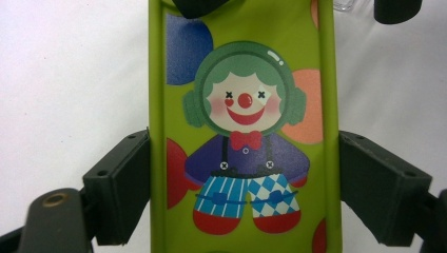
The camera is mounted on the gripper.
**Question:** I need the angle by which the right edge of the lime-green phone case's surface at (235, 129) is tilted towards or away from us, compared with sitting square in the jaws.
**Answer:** Away by 1 deg

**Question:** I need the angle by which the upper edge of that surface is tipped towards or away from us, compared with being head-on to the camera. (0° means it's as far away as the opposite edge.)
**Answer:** Away by 1 deg

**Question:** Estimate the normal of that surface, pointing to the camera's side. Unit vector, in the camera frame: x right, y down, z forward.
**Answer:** x=0.01, y=-0.03, z=-1.00

